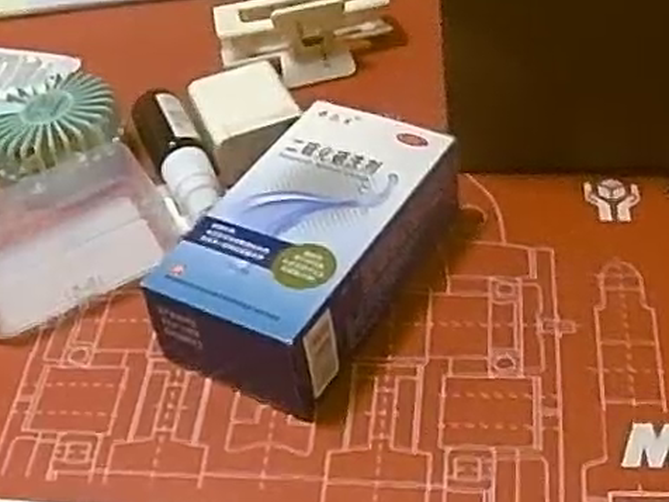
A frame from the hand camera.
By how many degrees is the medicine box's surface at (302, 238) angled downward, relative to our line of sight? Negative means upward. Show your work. Normal (right, down, forward): (-0.11, -0.72, -0.69)
Result: -47
